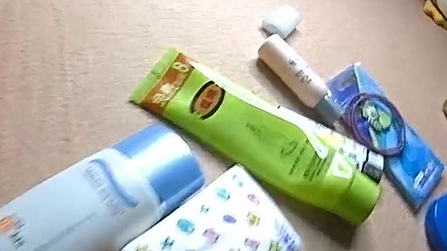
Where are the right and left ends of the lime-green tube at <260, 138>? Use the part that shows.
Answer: <369, 213> and <146, 69>
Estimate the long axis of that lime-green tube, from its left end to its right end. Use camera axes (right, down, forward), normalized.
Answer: [0.84, 0.52, -0.13]
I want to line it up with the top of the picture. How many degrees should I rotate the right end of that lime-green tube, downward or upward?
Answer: Turn it 33 degrees upward
